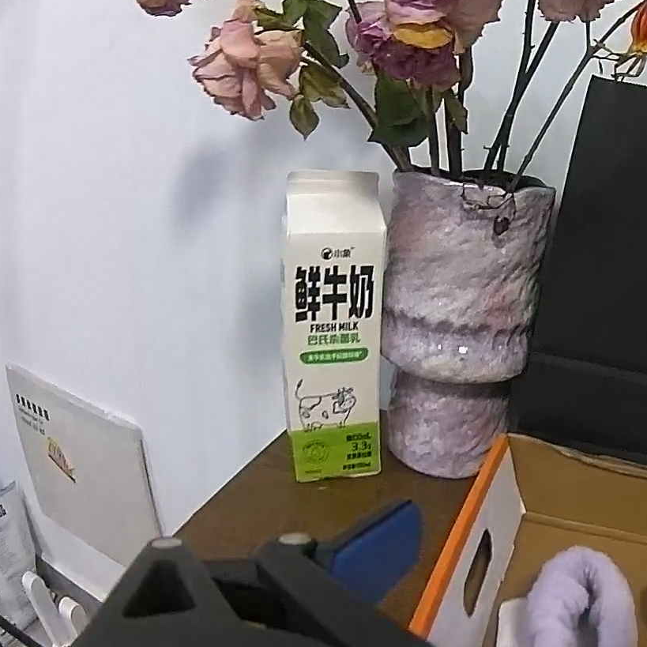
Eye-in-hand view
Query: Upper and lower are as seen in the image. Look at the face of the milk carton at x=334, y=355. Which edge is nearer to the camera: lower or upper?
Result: upper
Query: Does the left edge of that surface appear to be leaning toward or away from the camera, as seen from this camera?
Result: toward
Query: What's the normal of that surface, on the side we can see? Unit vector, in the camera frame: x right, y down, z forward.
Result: [0.12, 0.33, -0.94]
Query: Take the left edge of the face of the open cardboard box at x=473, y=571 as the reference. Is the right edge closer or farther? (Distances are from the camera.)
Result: farther
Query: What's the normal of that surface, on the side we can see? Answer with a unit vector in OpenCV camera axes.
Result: [0.84, -0.09, -0.53]
